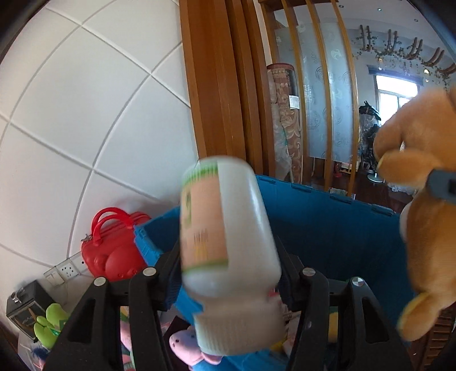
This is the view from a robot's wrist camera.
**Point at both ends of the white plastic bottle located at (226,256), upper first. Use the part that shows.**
(207,158) and (248,352)

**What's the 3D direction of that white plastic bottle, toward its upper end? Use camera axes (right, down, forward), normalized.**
x=-0.20, y=-0.79, z=0.58

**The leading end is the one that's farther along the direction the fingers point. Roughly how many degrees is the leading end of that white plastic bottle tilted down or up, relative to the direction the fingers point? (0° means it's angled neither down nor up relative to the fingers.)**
41 degrees up

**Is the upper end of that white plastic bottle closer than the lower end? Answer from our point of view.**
no

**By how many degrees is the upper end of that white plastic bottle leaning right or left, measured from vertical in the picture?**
12 degrees left

